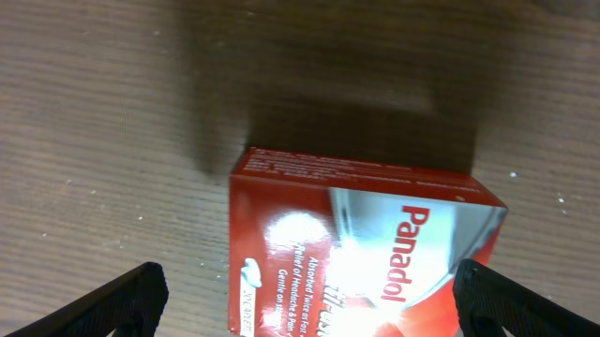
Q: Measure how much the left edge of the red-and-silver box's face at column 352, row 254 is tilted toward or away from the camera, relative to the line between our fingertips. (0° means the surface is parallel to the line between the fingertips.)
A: 5° away.
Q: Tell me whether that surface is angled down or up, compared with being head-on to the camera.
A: Down.
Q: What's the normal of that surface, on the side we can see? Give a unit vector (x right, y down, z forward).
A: (-0.09, 0.33, -0.94)
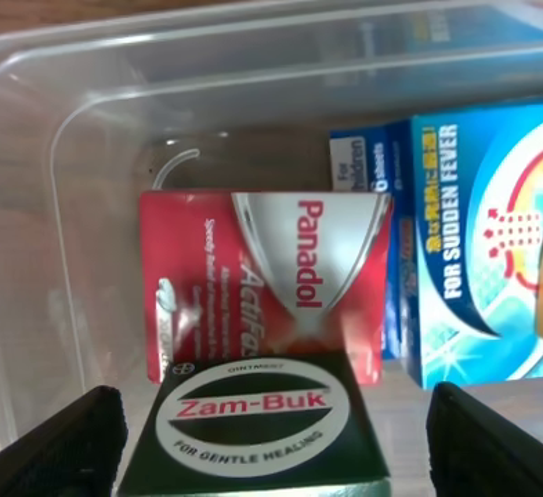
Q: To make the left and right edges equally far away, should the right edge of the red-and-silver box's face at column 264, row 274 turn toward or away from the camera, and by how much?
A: Turn it 1° away from the camera.
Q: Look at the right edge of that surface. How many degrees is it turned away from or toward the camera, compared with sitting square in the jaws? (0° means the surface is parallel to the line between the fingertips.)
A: 1° toward.
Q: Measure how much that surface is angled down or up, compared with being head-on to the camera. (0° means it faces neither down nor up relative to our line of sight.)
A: 12° down.
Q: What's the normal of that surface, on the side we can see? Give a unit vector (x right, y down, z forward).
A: (0.00, 0.16, -0.99)
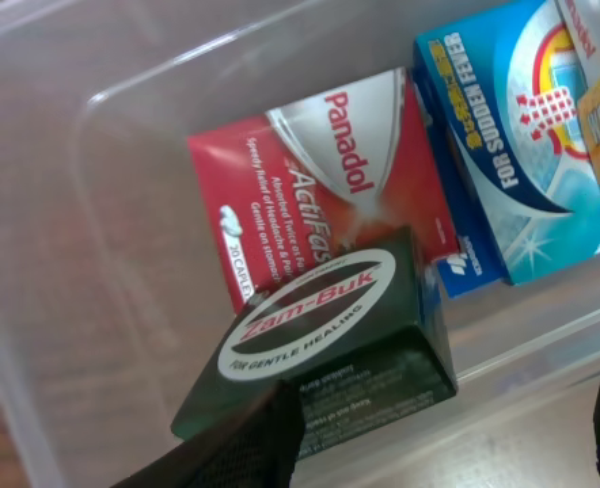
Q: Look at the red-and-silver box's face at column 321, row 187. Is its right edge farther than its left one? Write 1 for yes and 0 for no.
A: 0
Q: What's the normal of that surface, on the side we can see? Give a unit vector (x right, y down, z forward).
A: (-0.28, -0.08, -0.96)
